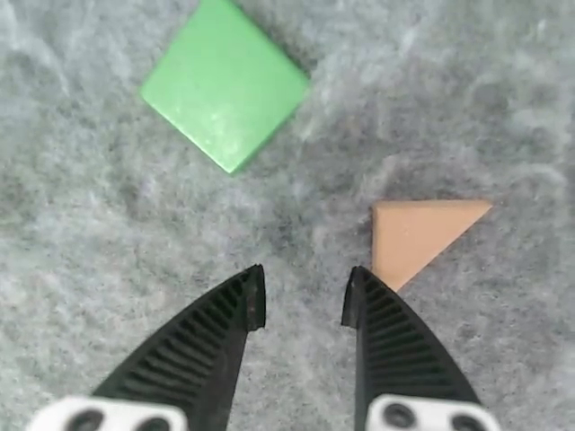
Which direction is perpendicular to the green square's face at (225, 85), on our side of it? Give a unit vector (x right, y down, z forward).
x=-0.07, y=0.36, z=-0.93

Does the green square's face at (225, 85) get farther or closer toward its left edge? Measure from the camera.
farther

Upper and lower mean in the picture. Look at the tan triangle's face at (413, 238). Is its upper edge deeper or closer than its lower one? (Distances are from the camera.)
closer

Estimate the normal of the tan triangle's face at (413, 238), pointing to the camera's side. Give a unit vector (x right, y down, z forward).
x=-0.02, y=0.29, z=-0.96

